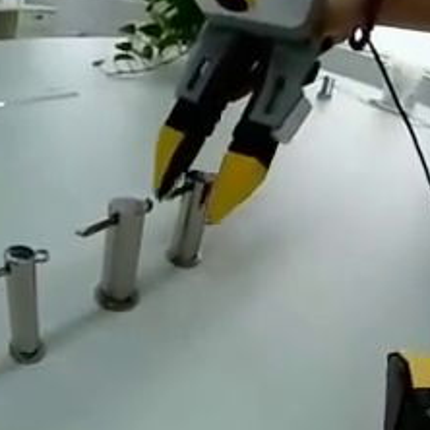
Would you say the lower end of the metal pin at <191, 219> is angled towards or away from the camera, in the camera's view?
away from the camera
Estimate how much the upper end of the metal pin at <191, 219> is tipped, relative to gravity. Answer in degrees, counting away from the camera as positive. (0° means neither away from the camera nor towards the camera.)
2
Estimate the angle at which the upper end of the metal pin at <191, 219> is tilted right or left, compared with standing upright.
left by 1°
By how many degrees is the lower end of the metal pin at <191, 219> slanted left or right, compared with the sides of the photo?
left by 12°
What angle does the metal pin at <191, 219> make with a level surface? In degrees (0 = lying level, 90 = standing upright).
87°
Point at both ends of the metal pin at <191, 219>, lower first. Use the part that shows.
<180, 266> and <201, 171>
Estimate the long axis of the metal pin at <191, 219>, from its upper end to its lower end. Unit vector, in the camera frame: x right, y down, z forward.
x=-0.21, y=0.88, z=0.43
